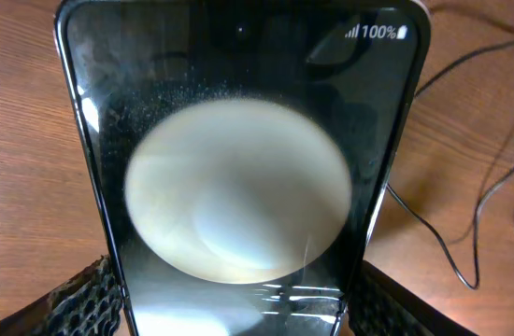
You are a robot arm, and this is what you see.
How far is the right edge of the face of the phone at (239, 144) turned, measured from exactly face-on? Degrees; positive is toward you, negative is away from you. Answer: 0
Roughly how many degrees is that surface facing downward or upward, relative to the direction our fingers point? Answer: 2 degrees down.
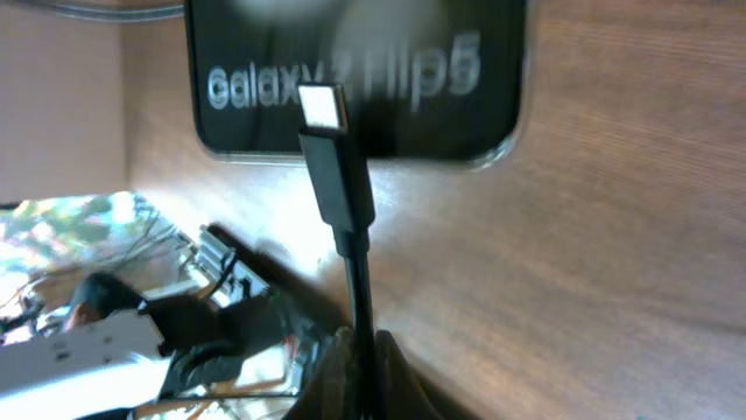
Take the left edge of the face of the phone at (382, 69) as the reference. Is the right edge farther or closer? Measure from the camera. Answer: Closer.
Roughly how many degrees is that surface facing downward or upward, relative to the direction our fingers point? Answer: 13 degrees up.
